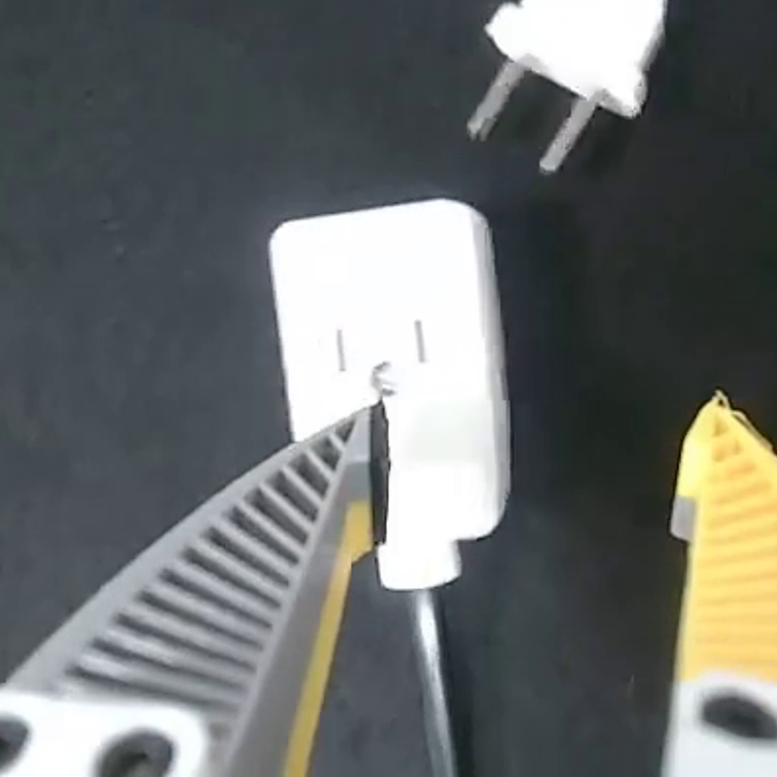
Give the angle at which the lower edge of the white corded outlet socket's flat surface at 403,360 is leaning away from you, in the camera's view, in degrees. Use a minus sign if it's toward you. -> 2
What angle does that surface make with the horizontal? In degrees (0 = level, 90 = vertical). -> 3 degrees
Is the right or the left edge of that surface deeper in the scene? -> the left edge
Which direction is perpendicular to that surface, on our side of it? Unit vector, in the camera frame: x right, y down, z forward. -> x=-0.27, y=0.07, z=-0.96
